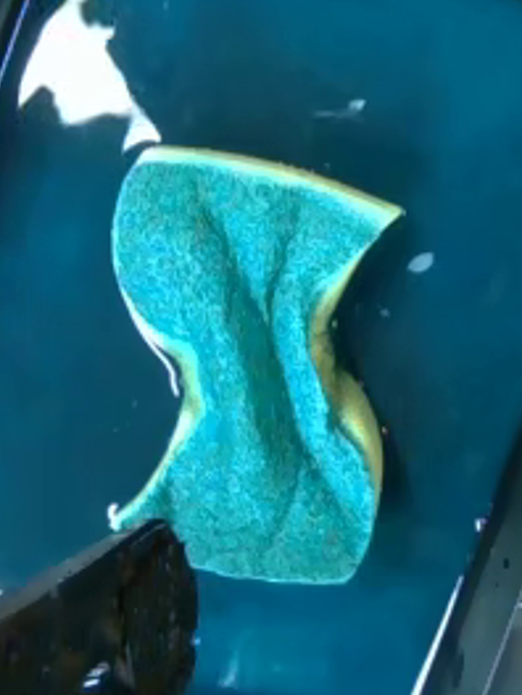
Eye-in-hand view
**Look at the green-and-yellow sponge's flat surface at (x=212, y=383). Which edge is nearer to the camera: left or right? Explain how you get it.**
Normal (right, down, forward): [-0.11, 0.19, -0.98]
Result: The right edge.

